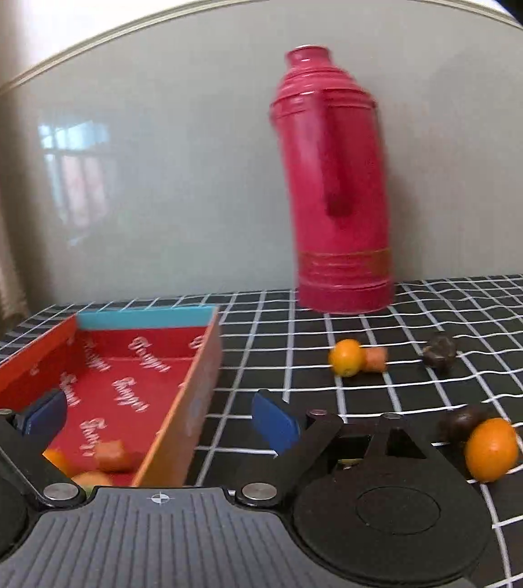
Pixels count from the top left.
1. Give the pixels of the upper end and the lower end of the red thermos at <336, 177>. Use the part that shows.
<303, 45> and <348, 314>
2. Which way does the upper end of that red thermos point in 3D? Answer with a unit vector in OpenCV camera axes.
x=-0.12, y=-0.94, z=-0.32
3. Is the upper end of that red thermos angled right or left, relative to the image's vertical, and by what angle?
10° left
